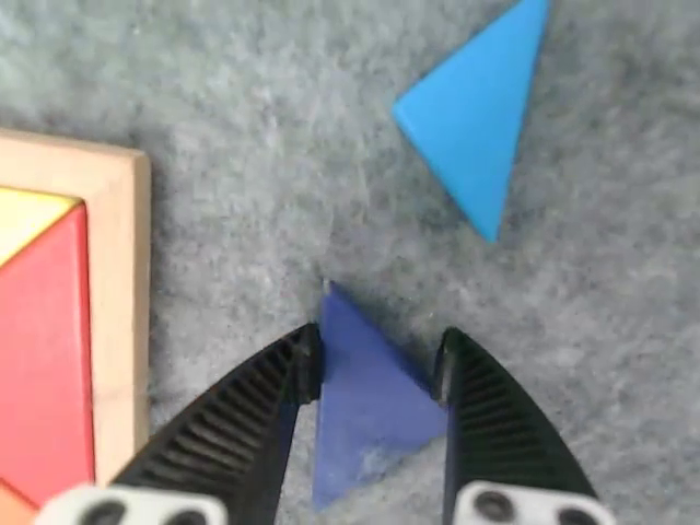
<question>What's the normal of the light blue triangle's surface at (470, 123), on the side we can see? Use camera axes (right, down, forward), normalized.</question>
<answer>x=-0.03, y=0.33, z=-0.94</answer>
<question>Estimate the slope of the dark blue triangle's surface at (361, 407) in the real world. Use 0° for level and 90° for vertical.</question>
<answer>1 degree.</answer>
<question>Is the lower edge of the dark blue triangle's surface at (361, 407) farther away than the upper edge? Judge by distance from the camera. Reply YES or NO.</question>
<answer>YES</answer>
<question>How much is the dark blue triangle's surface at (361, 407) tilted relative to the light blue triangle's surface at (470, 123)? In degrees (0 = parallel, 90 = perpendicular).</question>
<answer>4 degrees.</answer>
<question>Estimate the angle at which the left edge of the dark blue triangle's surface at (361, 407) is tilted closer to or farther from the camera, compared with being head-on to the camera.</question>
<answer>1 degree farther.</answer>
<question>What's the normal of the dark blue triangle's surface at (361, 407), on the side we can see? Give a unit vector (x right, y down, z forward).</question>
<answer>x=-0.04, y=0.39, z=-0.92</answer>
